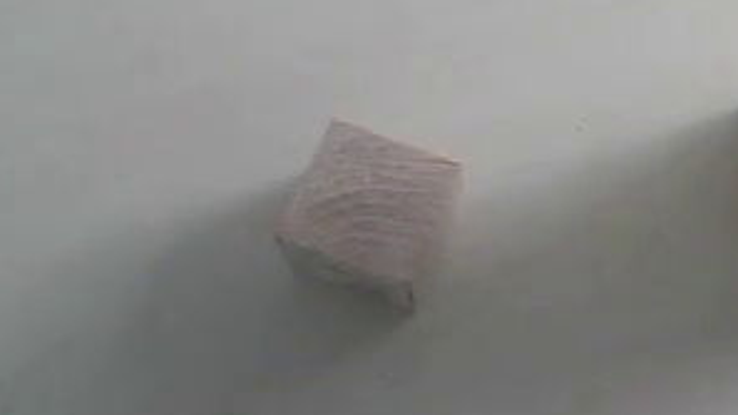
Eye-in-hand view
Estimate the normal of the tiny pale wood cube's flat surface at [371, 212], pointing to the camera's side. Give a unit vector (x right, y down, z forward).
x=-0.07, y=-0.26, z=-0.96
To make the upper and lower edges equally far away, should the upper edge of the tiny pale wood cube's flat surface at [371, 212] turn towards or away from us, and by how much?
Turn it 15° towards us
